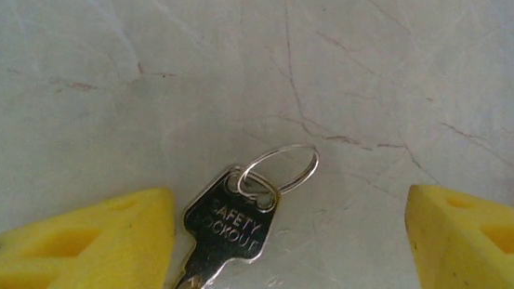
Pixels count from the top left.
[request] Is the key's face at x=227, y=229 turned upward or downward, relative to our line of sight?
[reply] downward
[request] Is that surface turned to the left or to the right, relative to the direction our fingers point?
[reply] to the right
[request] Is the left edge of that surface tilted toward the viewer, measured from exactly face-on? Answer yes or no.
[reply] yes
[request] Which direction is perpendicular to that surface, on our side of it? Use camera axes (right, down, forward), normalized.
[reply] x=0.23, y=0.19, z=-0.96
